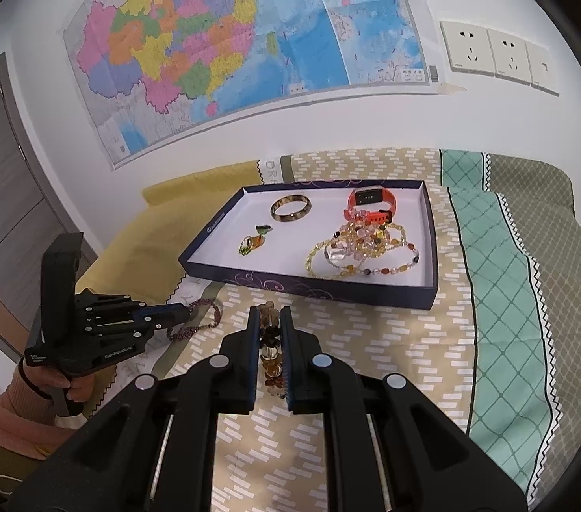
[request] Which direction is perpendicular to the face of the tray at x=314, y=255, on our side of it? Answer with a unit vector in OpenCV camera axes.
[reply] [-0.25, -0.71, -0.66]
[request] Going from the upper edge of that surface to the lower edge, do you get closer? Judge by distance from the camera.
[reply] Yes
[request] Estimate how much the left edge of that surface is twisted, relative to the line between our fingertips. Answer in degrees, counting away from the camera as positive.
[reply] 18
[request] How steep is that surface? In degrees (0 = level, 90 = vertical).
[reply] 0 degrees
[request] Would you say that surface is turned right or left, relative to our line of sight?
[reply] Left
